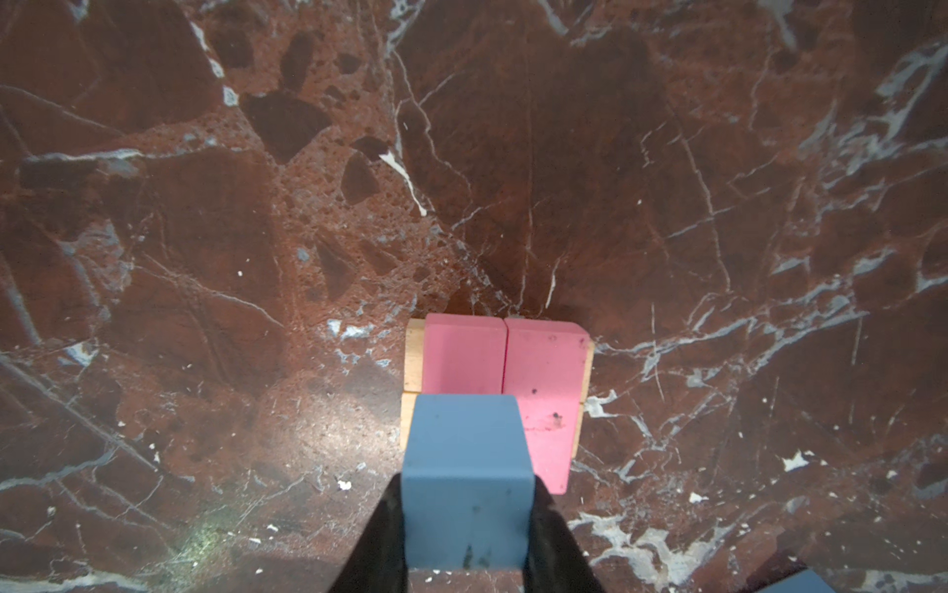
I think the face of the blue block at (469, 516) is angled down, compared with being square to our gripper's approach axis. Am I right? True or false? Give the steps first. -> Normal (right, down, forward): x=0.06, y=0.26, z=-0.96
Fingers: x=-0.04, y=-0.44, z=0.89
Result: false
